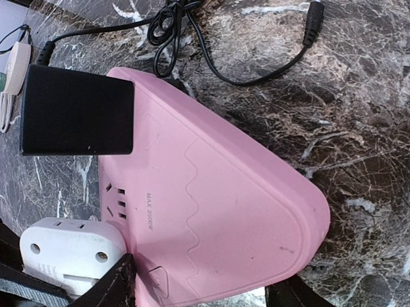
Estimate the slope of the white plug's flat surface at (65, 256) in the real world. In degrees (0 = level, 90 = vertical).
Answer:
39 degrees
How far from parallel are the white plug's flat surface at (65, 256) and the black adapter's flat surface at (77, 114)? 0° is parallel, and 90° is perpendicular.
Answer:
30 degrees
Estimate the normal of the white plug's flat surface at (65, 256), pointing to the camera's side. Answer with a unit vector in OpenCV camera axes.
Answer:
(0.22, -0.03, -0.97)
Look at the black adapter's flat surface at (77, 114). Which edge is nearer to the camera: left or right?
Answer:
left
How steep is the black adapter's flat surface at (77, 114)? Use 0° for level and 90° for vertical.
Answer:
69 degrees
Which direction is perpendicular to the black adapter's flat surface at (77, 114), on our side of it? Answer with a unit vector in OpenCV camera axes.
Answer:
(0.68, 0.01, -0.74)
